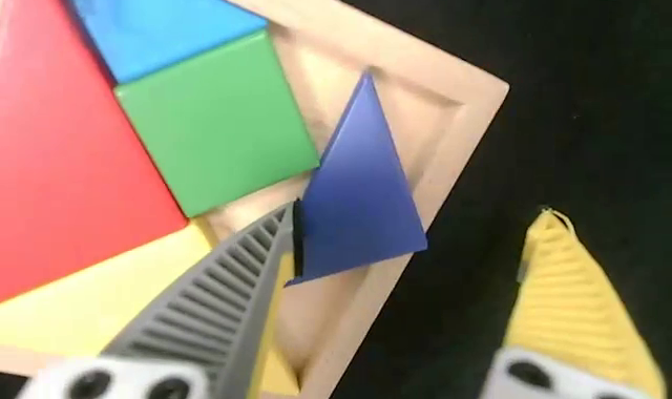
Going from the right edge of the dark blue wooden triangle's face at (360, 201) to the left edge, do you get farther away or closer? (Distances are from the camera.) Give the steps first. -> Normal (right, down, forward): x=0.11, y=0.47, z=-0.88
Result: closer
